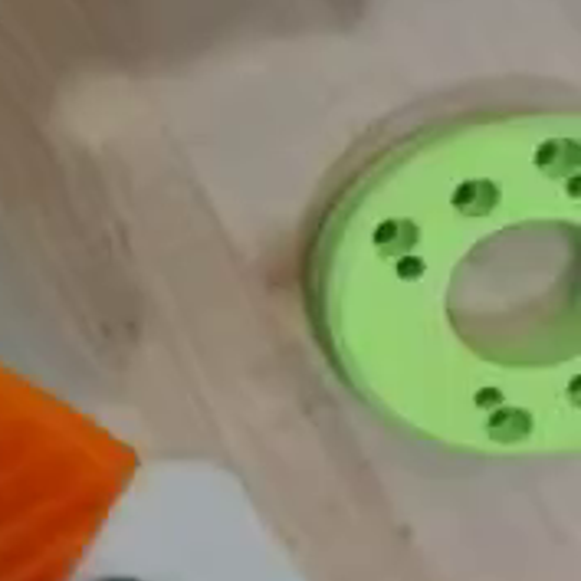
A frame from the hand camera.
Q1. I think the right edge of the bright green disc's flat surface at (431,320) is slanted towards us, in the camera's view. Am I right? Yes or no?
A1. no

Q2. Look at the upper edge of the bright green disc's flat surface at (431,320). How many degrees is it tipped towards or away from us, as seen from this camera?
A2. towards by 16 deg

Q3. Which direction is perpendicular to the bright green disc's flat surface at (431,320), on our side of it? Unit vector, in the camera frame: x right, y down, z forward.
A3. x=0.28, y=0.23, z=-0.93

